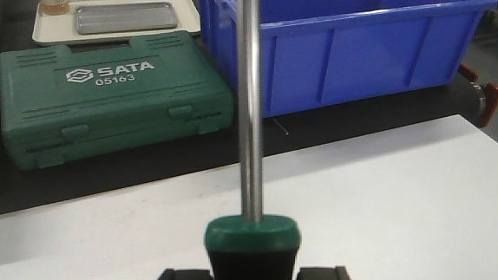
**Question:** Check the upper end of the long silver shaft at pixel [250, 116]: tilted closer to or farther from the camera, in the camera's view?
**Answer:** farther from the camera

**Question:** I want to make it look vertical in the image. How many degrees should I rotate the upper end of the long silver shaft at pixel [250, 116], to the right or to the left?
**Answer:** turn it 1 degree to the right

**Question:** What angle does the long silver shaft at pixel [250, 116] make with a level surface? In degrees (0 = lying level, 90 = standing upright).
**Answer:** 44 degrees

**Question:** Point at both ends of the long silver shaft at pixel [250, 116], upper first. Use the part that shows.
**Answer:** [247, 0] and [252, 221]

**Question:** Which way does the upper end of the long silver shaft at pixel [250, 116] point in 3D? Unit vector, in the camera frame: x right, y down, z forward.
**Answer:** [-0.02, -0.98, 0.18]

